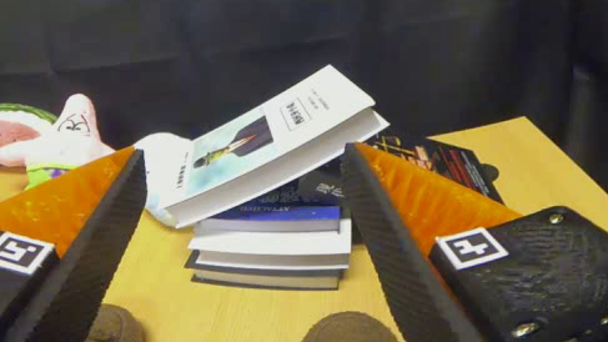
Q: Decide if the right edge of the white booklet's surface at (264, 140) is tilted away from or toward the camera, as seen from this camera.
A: toward
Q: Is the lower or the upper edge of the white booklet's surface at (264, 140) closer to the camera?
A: lower
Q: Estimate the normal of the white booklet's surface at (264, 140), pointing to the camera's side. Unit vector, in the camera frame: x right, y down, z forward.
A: [-0.51, -0.68, -0.53]
